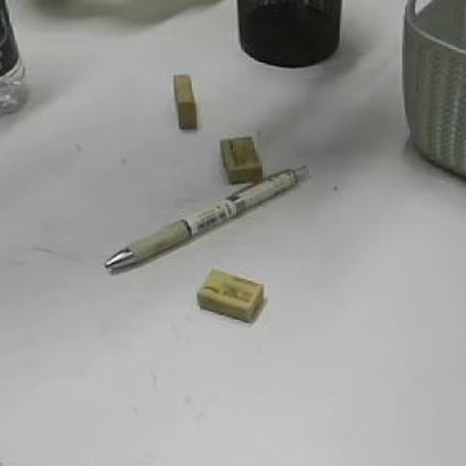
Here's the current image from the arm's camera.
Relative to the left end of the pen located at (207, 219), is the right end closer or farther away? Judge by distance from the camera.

Farther away

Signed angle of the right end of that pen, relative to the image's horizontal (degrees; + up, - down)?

26

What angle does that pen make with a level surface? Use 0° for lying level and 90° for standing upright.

1 degree

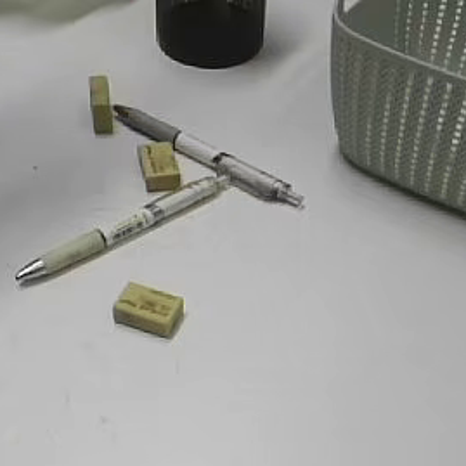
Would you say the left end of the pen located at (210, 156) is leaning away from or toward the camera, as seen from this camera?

Away

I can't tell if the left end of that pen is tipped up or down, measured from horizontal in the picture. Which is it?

Up

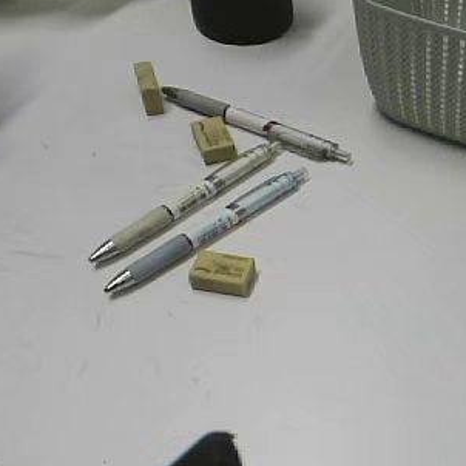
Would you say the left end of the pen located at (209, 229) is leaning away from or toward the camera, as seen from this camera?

Toward

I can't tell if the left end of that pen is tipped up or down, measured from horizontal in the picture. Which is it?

Down

